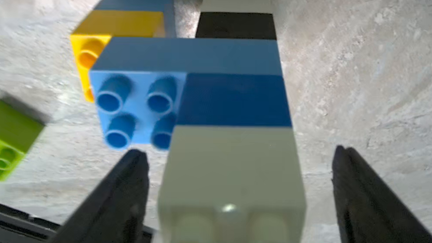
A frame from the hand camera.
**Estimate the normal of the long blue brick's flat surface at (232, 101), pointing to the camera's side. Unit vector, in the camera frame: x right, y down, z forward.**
x=0.02, y=-0.63, z=-0.78

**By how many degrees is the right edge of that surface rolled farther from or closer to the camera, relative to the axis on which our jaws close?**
3° farther

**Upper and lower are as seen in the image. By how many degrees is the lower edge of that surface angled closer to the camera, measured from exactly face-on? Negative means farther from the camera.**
42

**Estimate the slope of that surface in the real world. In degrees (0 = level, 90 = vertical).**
88°

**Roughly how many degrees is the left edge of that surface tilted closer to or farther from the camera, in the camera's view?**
4° closer

